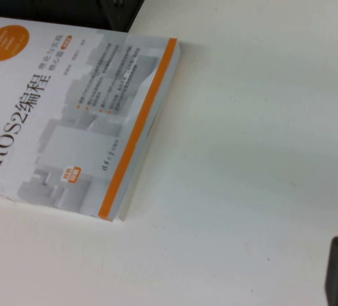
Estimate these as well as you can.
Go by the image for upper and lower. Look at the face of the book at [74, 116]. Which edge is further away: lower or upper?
upper
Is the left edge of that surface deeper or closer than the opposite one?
deeper
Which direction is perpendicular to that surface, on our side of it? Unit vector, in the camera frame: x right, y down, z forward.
(-0.20, -0.47, -0.86)
